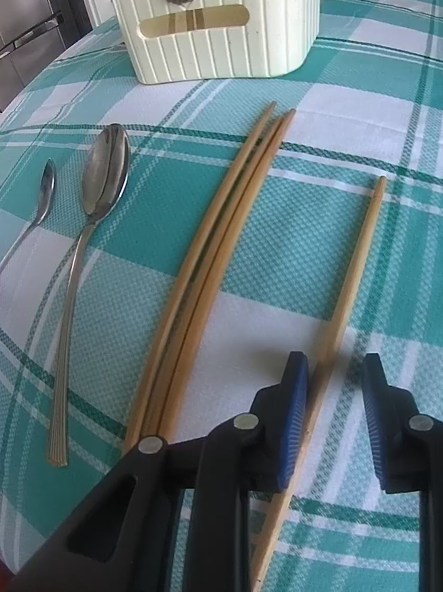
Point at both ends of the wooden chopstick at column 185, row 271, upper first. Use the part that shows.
column 275, row 102 and column 129, row 453
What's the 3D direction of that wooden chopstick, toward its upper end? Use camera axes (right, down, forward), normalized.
x=0.34, y=-0.91, z=0.24
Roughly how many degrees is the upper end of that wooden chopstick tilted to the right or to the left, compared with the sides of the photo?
To the right by 22 degrees
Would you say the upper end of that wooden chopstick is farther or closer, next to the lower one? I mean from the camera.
Farther
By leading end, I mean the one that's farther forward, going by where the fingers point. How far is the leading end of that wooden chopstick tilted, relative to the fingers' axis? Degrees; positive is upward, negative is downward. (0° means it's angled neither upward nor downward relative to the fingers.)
51
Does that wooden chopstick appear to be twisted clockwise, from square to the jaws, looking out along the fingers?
Yes
